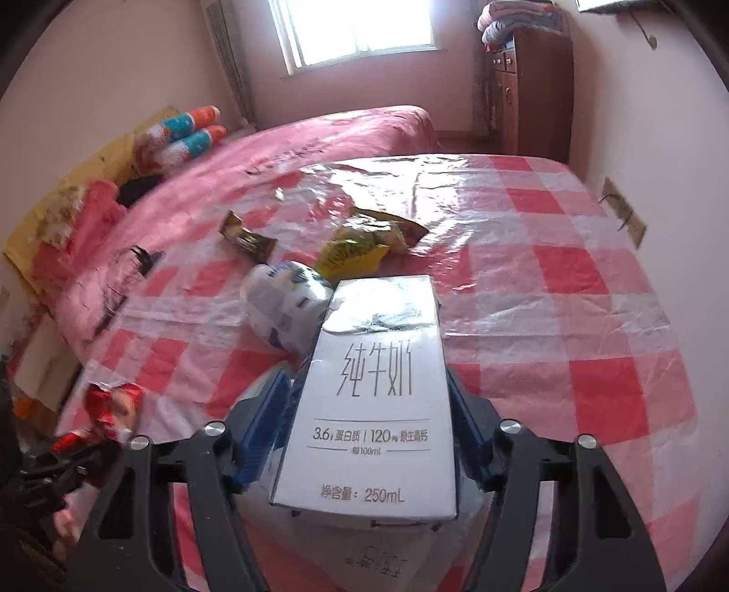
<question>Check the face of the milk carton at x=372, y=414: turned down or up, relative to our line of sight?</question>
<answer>up</answer>
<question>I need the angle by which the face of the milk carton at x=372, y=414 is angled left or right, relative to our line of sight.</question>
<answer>8° left</answer>
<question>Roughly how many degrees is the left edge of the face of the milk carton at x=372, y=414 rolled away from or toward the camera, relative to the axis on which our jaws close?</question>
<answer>8° away from the camera</answer>
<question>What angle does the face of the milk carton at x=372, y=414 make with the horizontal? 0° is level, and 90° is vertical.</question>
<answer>12°</answer>
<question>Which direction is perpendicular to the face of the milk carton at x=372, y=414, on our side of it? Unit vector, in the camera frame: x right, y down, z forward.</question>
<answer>x=-0.14, y=-0.82, z=-0.56</answer>
